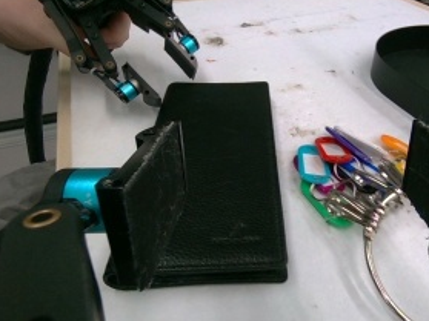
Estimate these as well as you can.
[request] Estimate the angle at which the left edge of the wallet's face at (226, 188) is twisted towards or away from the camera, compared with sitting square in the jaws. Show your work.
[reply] Normal (right, down, forward): [-0.11, -0.74, -0.66]
Line between the fingertips: [0.99, 0.01, -0.15]
Result: 1 degree away.
